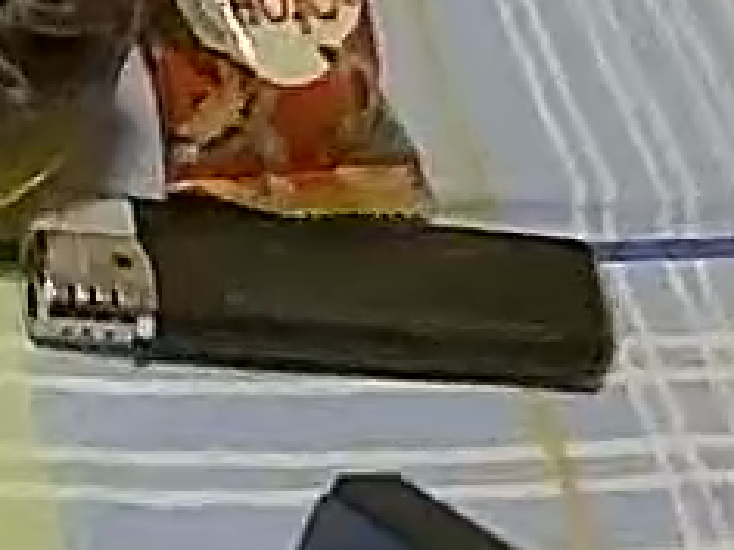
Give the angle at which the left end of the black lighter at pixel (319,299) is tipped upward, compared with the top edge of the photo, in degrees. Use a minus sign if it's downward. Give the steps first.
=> Ends: left (18,266); right (618,328)
Result: 6
